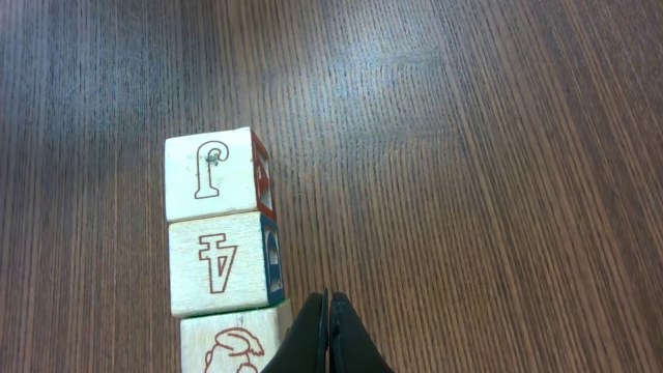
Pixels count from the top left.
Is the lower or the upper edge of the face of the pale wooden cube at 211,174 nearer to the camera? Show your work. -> Normal (right, down, forward): (-0.02, -0.24, -0.97)
Result: lower
